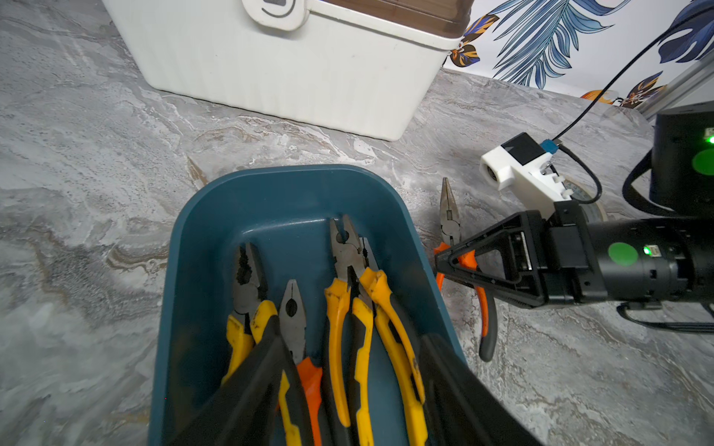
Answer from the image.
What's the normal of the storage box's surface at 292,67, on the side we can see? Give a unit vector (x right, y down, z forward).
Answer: (-0.07, 0.91, -0.41)
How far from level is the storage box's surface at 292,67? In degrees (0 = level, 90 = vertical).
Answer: 84°
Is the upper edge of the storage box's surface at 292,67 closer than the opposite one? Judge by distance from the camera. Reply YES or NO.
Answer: YES
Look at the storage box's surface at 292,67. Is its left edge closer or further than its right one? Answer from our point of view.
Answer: Further
